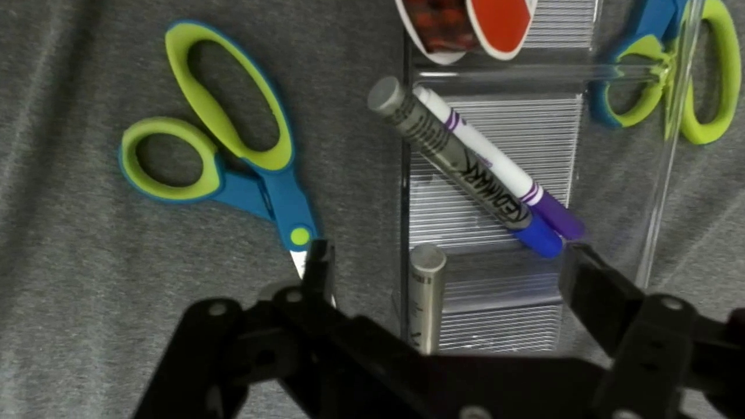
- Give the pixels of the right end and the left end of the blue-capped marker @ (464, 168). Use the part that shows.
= (557, 255) and (375, 85)
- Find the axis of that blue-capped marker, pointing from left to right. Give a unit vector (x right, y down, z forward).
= (0.62, 0.38, 0.69)
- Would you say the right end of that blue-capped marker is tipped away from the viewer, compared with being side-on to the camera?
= yes
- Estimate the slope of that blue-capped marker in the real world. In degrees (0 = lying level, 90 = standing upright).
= 25°
